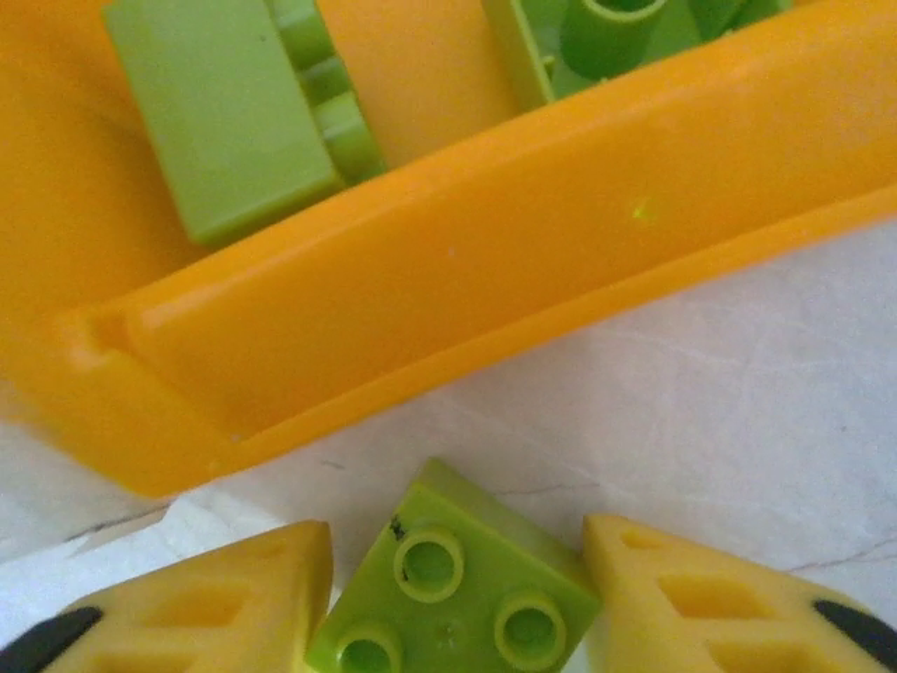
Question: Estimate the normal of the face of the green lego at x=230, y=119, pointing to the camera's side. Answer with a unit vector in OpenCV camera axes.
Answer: x=-0.07, y=-0.03, z=-1.00

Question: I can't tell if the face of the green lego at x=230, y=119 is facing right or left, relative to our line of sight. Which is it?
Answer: Left

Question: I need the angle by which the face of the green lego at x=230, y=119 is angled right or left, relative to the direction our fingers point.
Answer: Left by 5°

